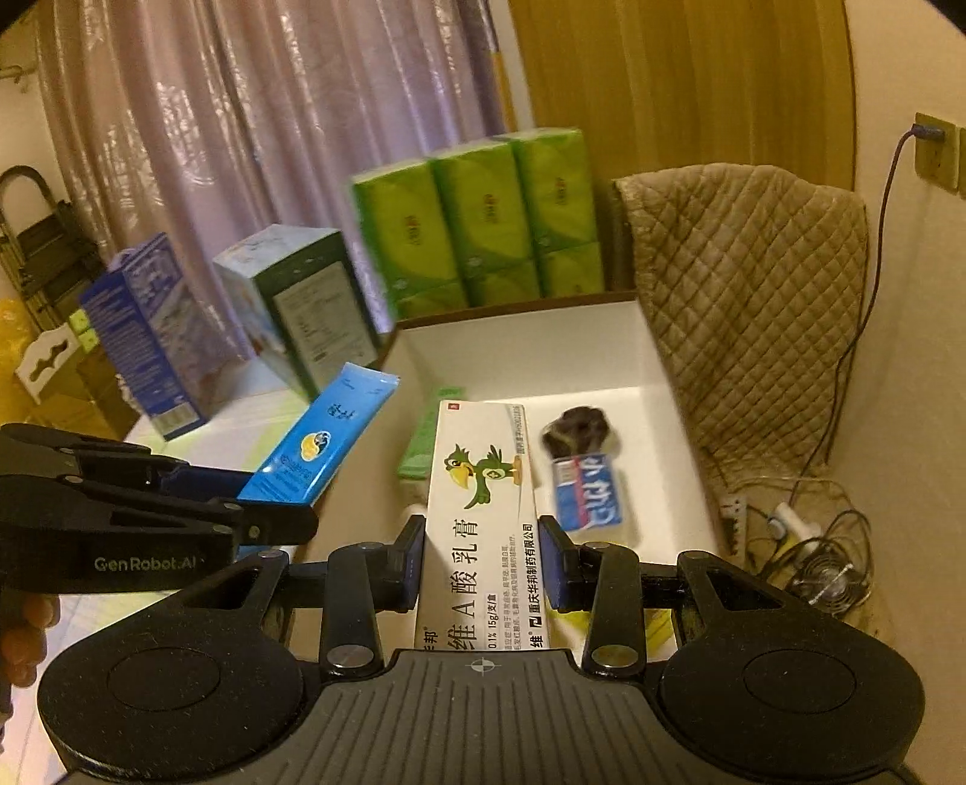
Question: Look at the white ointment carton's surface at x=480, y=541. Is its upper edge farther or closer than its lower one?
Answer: farther

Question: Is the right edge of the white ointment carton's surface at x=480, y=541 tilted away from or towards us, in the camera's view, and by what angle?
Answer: towards by 3°

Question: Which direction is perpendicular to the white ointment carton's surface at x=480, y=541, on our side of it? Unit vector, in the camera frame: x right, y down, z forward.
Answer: x=-0.04, y=-0.68, z=-0.73

